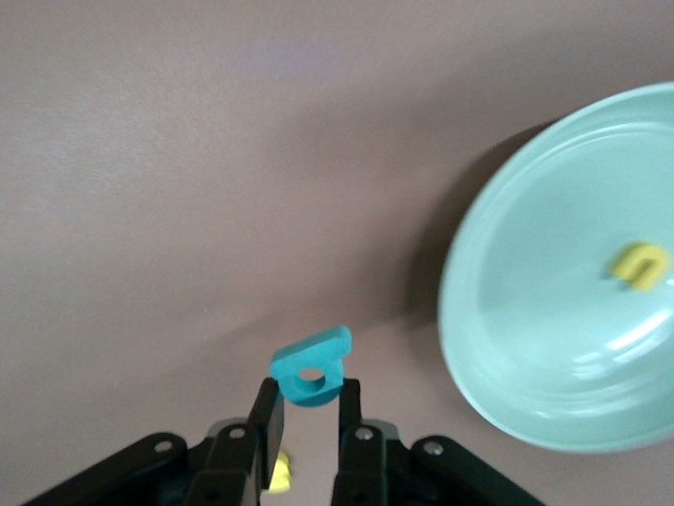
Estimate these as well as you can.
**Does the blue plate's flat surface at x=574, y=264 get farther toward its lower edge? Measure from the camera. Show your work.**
Normal (right, down, forward): (0.07, 0.31, -0.95)
Result: yes

